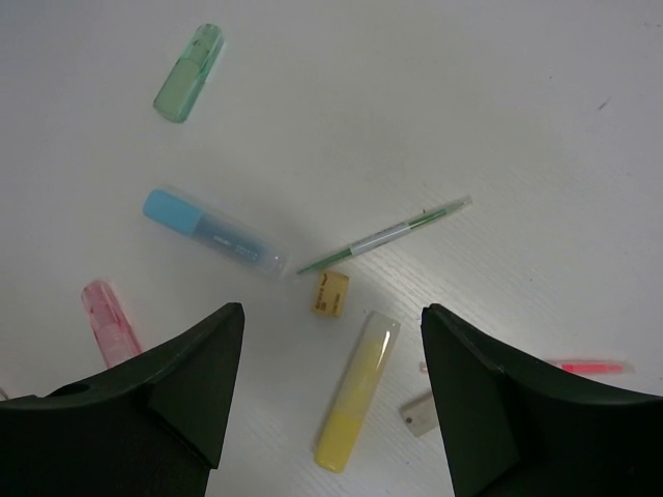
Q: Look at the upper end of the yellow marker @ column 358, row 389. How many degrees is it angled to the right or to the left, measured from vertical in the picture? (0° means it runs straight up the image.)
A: 22° right
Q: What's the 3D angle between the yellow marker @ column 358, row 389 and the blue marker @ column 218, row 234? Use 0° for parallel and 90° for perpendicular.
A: 88°
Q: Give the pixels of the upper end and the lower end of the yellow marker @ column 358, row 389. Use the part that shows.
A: column 387, row 316 and column 326, row 469
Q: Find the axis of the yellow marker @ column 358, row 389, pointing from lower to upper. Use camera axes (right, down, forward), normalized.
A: x=0.39, y=-0.90, z=0.18
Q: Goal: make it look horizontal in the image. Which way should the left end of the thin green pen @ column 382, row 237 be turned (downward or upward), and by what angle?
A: turn it 24° up
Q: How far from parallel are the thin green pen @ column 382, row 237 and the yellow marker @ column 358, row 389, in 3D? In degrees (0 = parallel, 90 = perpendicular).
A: 44°
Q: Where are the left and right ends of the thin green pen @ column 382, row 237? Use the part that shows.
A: column 297, row 275 and column 471, row 199
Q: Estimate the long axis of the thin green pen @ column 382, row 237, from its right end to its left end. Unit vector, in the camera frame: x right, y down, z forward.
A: x=-0.92, y=0.40, z=0.02
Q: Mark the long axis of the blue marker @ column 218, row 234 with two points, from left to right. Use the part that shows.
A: column 146, row 199 and column 285, row 265
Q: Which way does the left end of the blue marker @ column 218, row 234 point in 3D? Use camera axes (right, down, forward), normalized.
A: x=-0.90, y=-0.43, z=-0.03
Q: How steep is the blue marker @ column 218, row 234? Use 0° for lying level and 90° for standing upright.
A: 8°
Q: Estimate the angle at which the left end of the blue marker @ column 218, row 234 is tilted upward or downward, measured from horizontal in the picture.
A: 26° up
